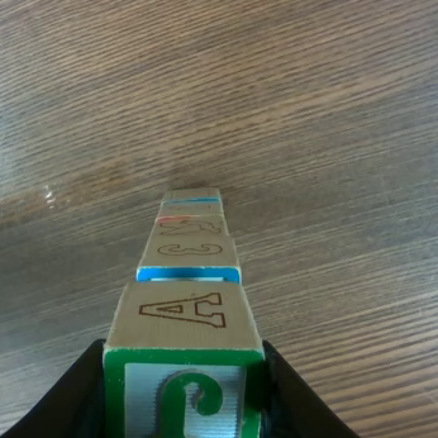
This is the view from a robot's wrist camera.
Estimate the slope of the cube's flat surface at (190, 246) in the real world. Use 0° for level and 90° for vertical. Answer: 89°
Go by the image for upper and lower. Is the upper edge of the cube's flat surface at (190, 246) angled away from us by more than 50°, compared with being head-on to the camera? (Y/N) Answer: Y
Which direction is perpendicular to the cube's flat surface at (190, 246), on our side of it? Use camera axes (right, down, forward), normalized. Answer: [-0.01, -0.97, -0.23]
